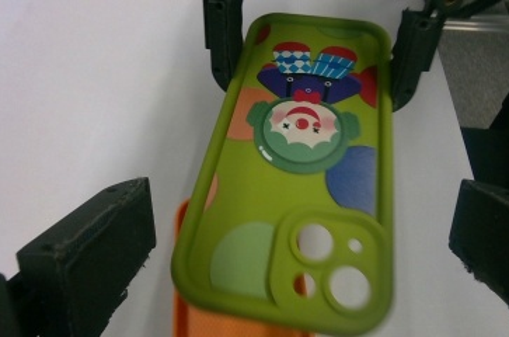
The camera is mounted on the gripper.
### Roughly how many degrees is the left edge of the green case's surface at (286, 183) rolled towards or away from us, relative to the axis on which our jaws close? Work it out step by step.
Normal (right, down, forward): x=-0.08, y=-0.48, z=-0.87
Line between the fingertips: x=1.00, y=0.00, z=-0.07
Result: away by 1°

